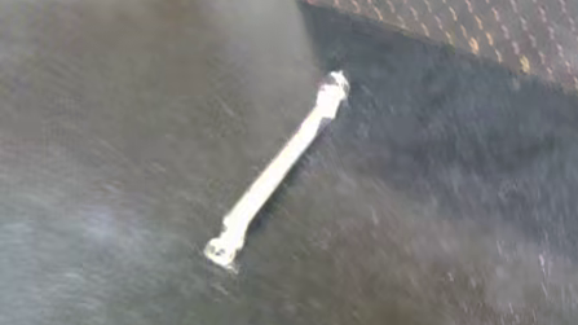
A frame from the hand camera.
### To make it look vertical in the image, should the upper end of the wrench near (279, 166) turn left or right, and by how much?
Turn it 38 degrees left.

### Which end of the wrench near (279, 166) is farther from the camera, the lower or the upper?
Upper.

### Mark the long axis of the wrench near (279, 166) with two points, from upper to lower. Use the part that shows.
(348, 77) and (208, 259)

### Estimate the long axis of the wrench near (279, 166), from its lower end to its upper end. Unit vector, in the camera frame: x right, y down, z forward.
x=0.56, y=-0.75, z=0.37

